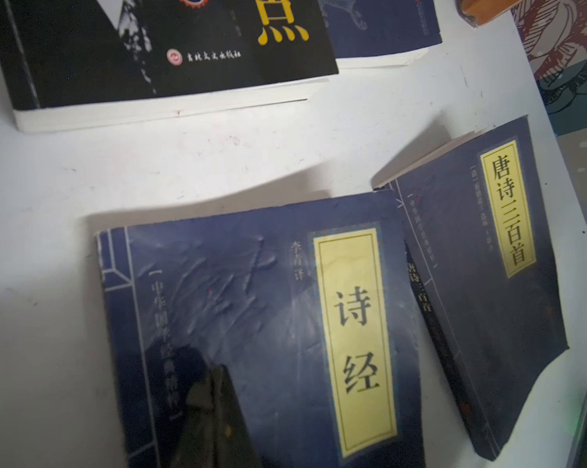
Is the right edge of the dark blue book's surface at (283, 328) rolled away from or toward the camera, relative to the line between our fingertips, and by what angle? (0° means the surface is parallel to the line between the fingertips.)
away from the camera by 15 degrees

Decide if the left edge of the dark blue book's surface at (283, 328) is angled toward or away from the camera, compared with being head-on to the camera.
toward the camera

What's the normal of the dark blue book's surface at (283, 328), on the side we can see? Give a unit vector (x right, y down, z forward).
(0.54, -0.07, -0.84)

